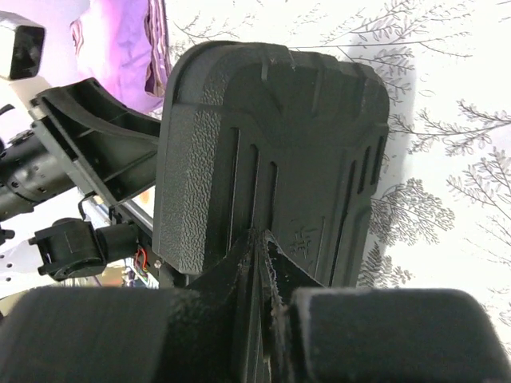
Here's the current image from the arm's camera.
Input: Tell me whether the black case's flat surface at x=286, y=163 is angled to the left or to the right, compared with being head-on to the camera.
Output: to the right
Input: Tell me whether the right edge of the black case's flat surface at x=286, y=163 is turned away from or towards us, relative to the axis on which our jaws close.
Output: away from us
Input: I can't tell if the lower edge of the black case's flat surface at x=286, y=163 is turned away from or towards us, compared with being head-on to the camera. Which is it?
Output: away from us
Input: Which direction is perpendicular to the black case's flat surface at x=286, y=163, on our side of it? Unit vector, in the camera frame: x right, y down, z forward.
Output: [0.66, 0.25, -0.71]
